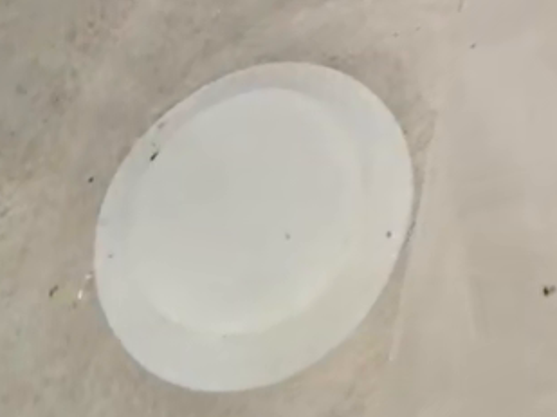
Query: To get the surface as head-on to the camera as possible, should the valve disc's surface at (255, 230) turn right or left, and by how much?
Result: Turn it 6° right
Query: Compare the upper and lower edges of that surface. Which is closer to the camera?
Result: Lower
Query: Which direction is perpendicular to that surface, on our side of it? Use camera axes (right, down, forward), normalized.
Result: x=-0.10, y=-0.20, z=-0.97
